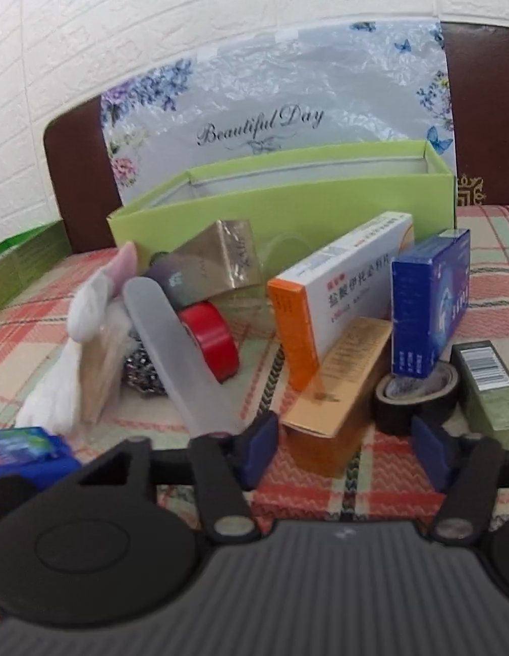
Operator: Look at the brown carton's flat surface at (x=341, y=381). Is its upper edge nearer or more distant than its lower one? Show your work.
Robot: Normal (right, down, forward): x=-0.21, y=-0.80, z=-0.57
Result: more distant
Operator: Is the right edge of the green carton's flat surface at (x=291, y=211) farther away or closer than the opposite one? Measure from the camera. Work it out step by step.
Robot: Normal (right, down, forward): x=-0.29, y=0.58, z=-0.76
Result: closer
